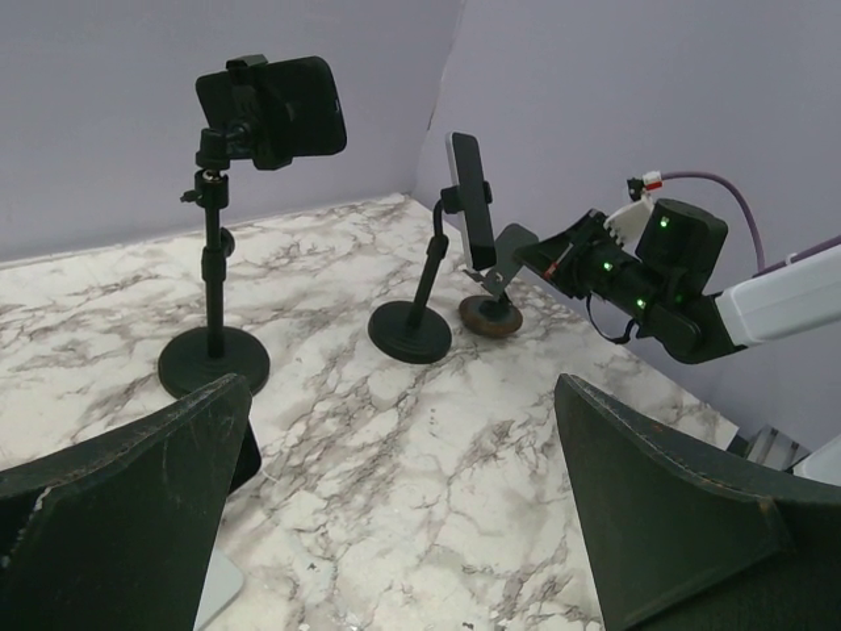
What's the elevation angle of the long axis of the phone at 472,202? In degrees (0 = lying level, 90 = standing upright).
50 degrees
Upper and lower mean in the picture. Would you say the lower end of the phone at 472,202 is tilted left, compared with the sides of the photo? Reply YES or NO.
NO
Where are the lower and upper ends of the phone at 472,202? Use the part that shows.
483,270 and 461,131
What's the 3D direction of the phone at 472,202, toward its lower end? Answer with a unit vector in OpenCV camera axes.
(0.16, 0.98, 0.09)
